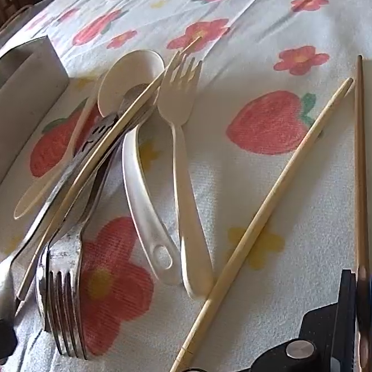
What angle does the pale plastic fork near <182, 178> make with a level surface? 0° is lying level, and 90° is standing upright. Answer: 0 degrees
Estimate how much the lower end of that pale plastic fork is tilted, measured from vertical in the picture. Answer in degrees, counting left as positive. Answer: -7
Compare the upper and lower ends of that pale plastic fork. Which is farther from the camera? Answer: upper
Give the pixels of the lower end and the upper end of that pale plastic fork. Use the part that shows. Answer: <203, 297> and <174, 59>
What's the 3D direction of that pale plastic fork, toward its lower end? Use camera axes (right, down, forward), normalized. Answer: [0.11, 0.73, -0.67]
